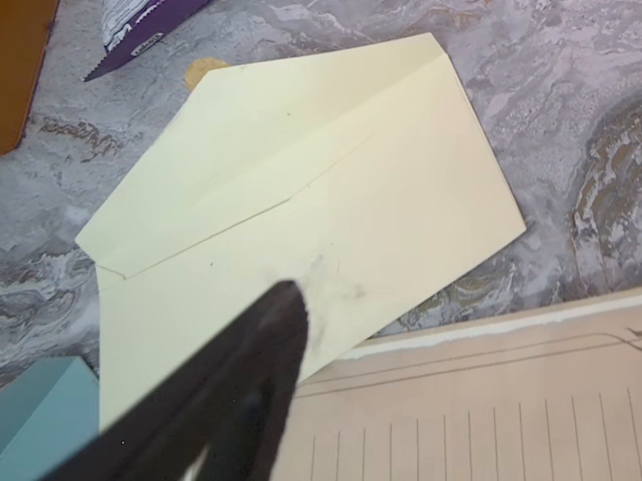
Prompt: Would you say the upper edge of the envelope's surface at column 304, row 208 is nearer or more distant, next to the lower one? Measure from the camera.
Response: More distant.

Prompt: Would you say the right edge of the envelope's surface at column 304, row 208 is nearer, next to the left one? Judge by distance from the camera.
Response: Yep.

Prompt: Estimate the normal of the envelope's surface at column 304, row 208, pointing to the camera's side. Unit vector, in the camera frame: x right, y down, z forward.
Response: [-0.50, -0.15, -0.85]

